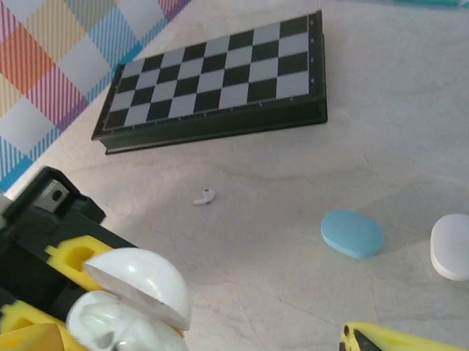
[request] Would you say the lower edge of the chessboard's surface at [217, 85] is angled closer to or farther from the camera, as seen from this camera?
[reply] Closer to the camera.
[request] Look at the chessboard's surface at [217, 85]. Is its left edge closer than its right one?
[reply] No.
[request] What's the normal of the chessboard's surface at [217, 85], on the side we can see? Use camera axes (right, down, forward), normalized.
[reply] x=-0.29, y=-0.55, z=-0.78
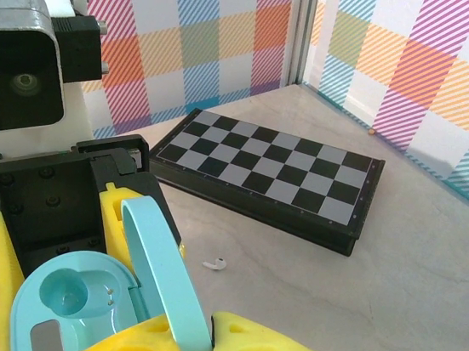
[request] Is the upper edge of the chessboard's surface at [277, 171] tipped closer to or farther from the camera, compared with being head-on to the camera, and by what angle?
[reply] Farther from the camera by 49 degrees.
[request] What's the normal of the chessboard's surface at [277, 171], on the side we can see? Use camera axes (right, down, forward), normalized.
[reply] x=0.03, y=-0.74, z=-0.68
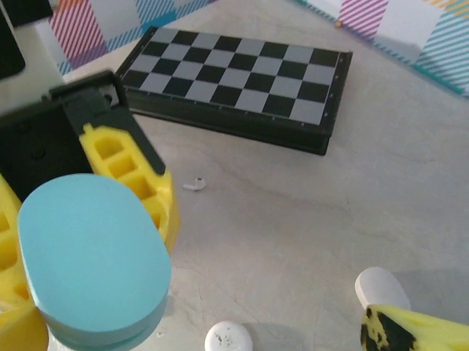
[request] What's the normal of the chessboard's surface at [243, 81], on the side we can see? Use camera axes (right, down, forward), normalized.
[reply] x=-0.02, y=-0.57, z=-0.82
